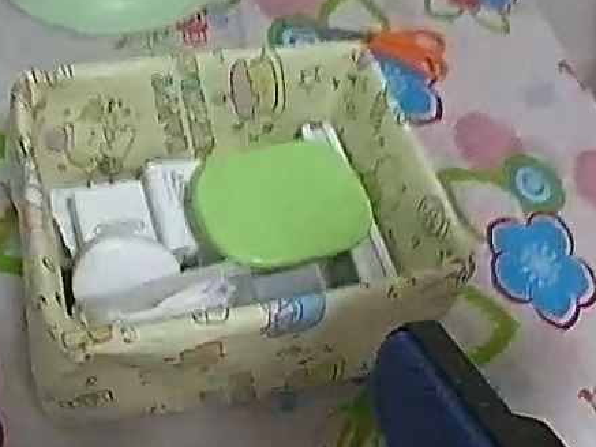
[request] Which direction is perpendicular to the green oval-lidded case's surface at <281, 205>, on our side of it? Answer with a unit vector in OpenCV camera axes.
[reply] (0.24, -0.57, -0.78)
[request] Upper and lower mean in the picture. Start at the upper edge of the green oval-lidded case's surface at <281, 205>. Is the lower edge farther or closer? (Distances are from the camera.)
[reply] closer
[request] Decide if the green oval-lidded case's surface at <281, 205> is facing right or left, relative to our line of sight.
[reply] right
